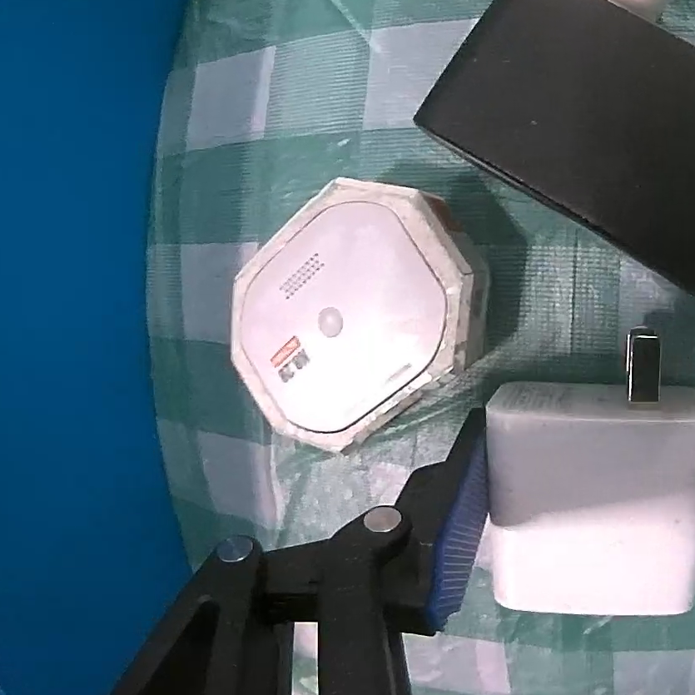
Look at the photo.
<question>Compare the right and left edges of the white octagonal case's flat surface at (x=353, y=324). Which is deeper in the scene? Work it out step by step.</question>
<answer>Normal (right, down, forward): (-0.47, 0.17, -0.86)
Result: the left edge</answer>
